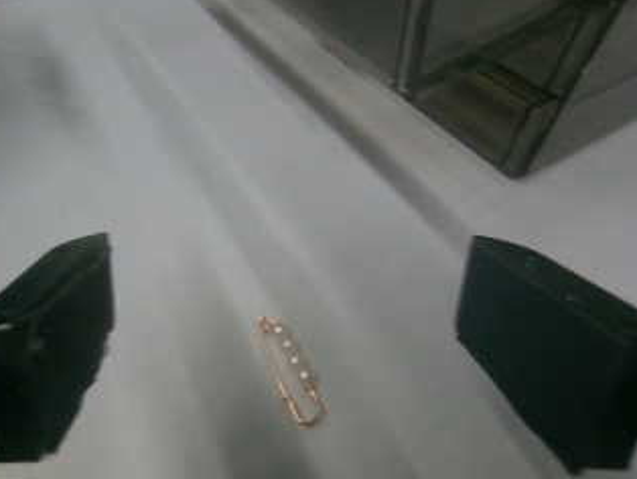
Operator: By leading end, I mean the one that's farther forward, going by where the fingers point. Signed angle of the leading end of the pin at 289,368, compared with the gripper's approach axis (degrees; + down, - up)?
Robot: -33
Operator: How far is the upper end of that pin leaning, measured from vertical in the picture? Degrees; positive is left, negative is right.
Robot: 24
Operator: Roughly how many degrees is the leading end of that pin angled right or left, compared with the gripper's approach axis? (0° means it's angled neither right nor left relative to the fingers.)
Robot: 23 degrees left
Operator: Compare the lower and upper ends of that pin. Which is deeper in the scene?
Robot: The upper end
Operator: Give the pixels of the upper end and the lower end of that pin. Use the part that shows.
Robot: 265,315 and 314,424
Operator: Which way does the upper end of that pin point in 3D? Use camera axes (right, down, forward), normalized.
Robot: (-0.43, -0.74, 0.52)
